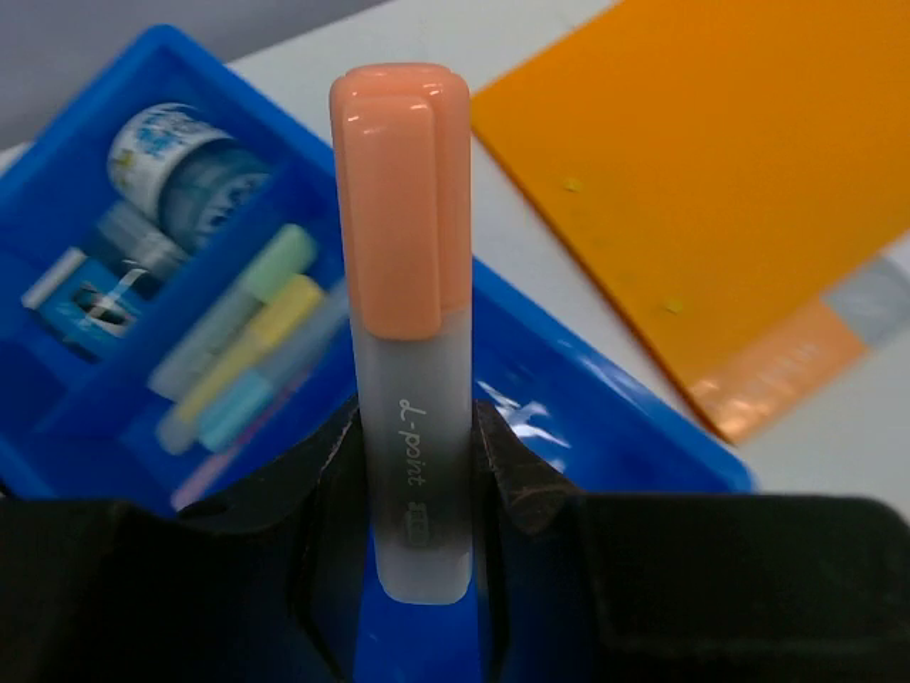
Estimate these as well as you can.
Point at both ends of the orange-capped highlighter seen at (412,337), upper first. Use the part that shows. (399,64) and (426,605)
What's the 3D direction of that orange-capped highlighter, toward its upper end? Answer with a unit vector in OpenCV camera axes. (-0.01, -0.89, -0.45)
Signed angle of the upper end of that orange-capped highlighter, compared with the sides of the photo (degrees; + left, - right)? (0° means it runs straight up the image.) 3
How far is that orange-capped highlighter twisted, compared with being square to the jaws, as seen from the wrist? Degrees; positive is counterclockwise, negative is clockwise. 1
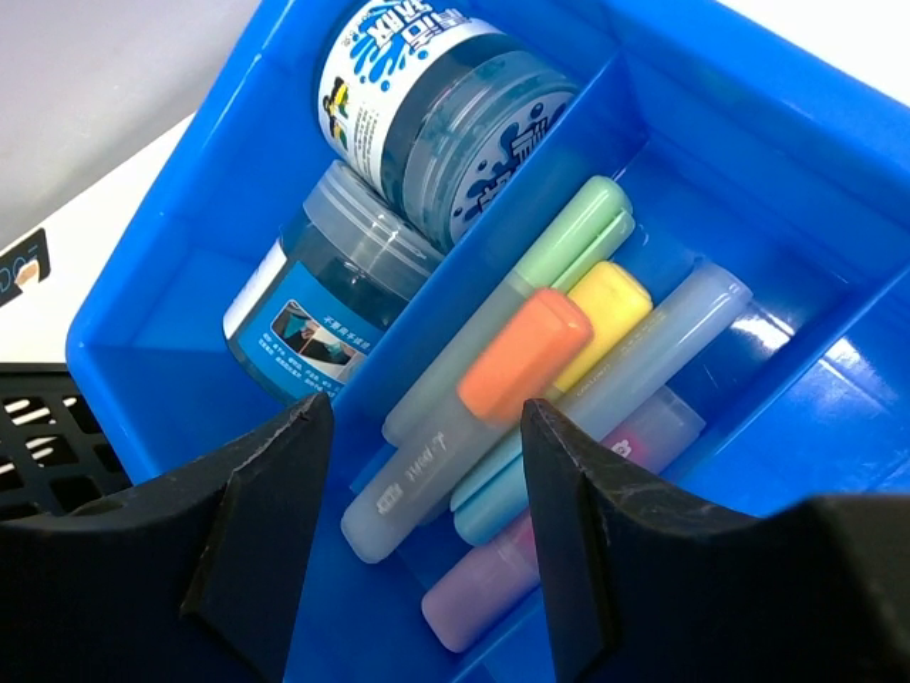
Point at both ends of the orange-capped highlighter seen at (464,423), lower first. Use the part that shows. (354,551) and (570,300)
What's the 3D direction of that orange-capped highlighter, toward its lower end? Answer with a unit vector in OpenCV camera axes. (-0.58, 0.74, 0.34)
